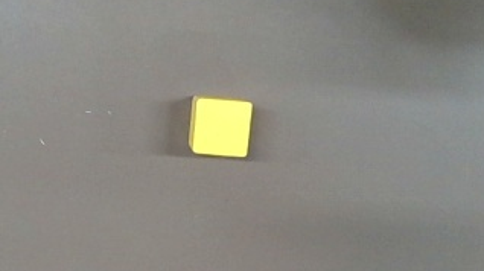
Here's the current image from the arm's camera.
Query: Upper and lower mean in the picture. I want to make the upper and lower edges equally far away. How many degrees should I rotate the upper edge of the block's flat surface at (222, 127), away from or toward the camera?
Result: turn it 2 degrees away from the camera
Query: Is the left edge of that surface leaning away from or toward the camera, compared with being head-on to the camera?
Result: toward the camera
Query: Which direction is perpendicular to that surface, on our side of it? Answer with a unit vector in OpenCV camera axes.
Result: (0.18, 0.05, -0.98)
